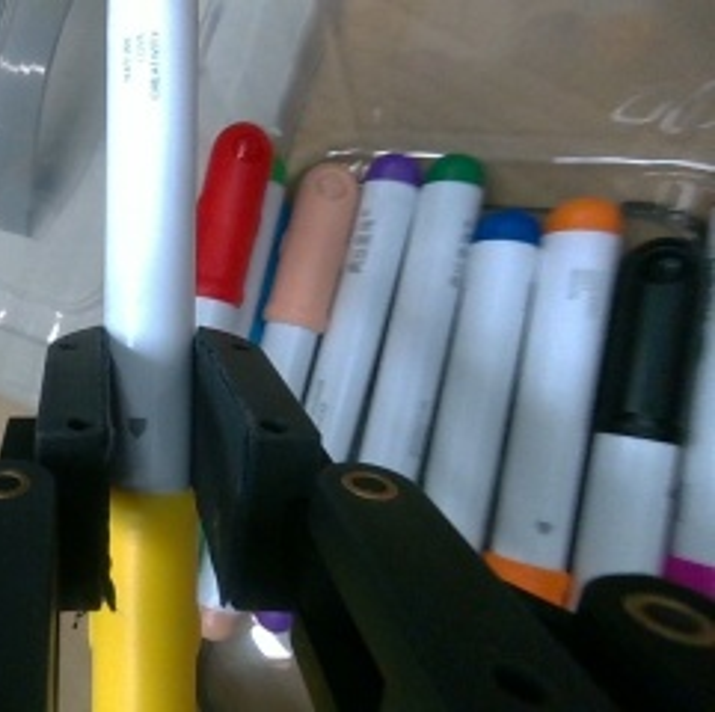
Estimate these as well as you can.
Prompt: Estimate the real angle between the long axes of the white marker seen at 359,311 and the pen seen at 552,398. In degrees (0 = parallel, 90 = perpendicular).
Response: 5 degrees.

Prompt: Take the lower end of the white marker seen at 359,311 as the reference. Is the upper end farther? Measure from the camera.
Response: Yes.

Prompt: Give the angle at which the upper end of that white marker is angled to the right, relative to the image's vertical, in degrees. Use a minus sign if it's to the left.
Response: 16

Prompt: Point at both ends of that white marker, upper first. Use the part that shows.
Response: 402,155 and 319,456

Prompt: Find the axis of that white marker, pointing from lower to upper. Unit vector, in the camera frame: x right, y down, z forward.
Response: x=0.25, y=-0.96, z=0.11

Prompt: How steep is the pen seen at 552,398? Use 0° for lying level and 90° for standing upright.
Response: 1 degree.

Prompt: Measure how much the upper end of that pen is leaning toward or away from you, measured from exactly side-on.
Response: Away by 6 degrees.

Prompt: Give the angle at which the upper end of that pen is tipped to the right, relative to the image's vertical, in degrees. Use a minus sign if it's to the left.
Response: 9

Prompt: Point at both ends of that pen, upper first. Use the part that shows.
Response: 584,199 and 520,593

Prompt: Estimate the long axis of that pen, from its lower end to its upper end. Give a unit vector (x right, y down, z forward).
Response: x=0.16, y=-0.98, z=0.12

